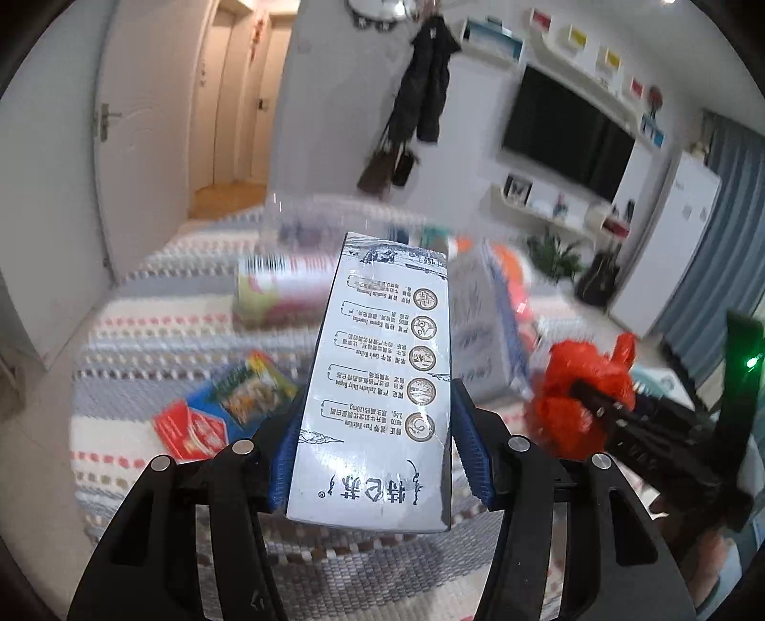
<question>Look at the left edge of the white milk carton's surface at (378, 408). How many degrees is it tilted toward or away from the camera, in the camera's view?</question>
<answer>11 degrees toward</answer>
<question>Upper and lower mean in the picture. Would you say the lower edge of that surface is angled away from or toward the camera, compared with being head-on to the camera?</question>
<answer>Toward</answer>
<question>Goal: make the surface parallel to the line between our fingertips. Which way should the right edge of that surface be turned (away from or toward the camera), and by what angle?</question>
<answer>Turn it 10 degrees toward the camera</answer>
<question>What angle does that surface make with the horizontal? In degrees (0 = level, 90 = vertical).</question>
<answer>13 degrees</answer>
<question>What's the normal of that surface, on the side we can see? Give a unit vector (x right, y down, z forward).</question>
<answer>x=0.19, y=-0.57, z=-0.80</answer>
